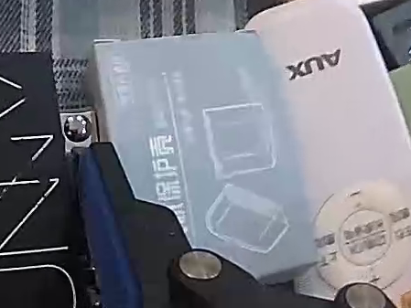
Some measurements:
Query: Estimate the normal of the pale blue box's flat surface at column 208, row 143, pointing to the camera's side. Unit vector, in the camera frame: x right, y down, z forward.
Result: x=0.34, y=-0.32, z=-0.89
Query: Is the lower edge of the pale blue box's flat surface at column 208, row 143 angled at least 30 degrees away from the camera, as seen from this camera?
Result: No
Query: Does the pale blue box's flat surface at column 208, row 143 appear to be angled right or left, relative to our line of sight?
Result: Right
